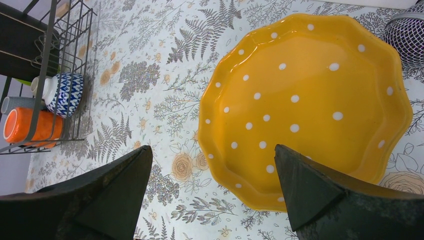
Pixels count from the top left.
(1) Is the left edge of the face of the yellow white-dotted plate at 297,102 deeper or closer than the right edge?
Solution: deeper
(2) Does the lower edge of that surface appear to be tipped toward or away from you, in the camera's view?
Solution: toward
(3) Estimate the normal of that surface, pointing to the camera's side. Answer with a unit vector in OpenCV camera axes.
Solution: [-0.61, -0.24, -0.75]
